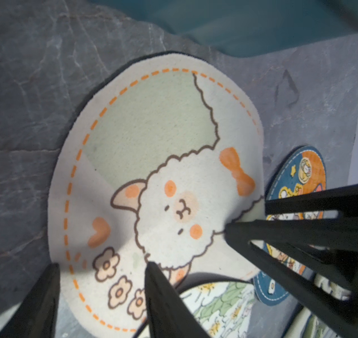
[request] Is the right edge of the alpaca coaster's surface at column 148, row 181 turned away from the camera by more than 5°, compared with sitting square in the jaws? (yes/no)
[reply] Yes.
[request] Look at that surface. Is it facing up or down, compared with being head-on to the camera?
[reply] Down.
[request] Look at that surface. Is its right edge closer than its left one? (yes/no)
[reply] No.
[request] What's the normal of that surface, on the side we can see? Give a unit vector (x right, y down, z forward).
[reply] x=0.73, y=0.14, z=-0.67
